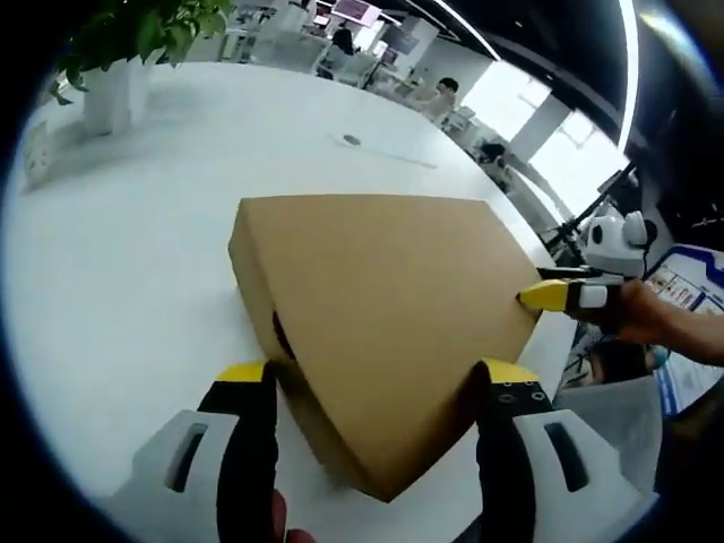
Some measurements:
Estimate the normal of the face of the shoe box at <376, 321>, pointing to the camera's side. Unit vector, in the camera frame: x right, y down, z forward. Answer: (0.41, -0.53, -0.74)
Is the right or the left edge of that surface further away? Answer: the right edge
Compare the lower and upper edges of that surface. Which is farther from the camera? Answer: the upper edge
